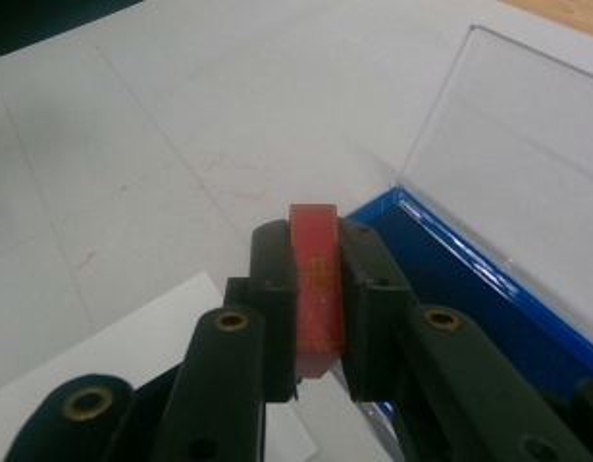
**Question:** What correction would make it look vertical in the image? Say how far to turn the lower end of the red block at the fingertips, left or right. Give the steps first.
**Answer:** Ends: lower (324,376); upper (313,204)
Result: Turn it left by 4 degrees

